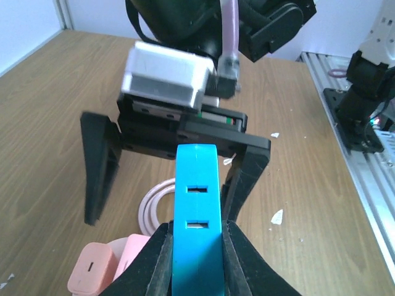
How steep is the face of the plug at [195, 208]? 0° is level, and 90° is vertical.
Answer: 13°.
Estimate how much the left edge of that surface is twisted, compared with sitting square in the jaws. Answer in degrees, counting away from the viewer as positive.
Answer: -1
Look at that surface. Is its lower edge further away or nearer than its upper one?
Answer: Nearer.
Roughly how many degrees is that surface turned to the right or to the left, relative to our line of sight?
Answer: 0°.
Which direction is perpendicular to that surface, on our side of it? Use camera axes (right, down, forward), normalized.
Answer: (0.01, -0.52, -0.85)
